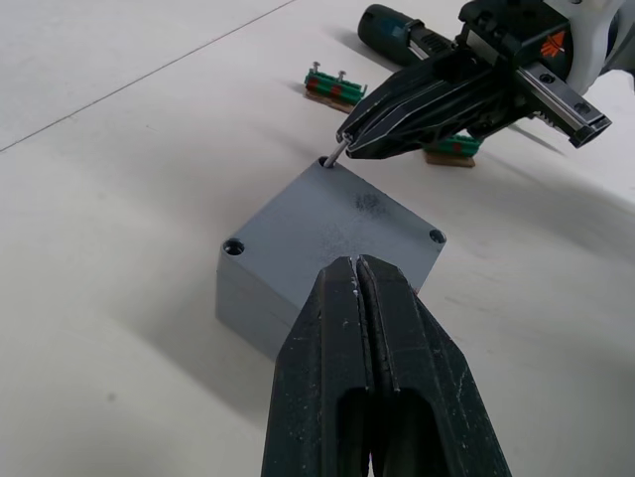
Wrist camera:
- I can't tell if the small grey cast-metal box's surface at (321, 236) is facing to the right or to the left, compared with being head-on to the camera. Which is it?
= Right.
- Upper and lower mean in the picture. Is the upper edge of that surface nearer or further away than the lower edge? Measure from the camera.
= Further away.
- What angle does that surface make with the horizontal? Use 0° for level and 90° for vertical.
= 2°.
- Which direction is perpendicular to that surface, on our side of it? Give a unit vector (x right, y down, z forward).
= [0.24, -0.57, -0.79]
